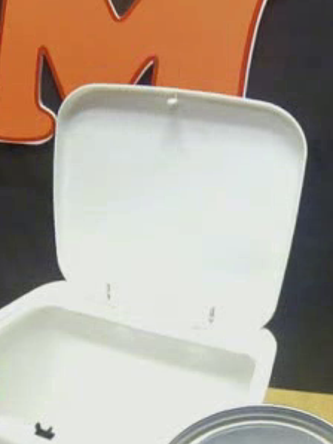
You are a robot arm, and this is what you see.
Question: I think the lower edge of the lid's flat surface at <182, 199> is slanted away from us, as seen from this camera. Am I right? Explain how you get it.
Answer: Normal (right, down, forward): (-0.38, 0.30, -0.87)
Result: Yes

